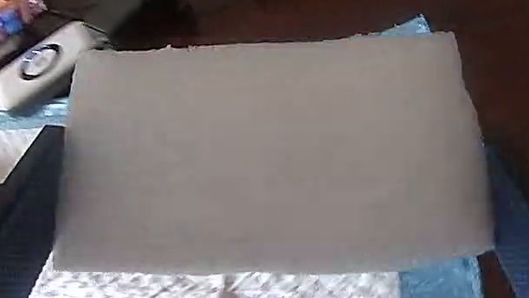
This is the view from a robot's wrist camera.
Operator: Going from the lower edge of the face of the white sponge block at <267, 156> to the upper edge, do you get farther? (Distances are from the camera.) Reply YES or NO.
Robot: YES
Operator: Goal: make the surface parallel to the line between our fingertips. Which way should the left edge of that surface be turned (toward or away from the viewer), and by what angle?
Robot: turn it 3 deg toward the viewer
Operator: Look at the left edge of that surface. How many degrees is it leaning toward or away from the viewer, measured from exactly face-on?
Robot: 4 deg away from the viewer
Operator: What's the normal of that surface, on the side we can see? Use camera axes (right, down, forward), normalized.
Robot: x=-0.06, y=-0.30, z=-0.95
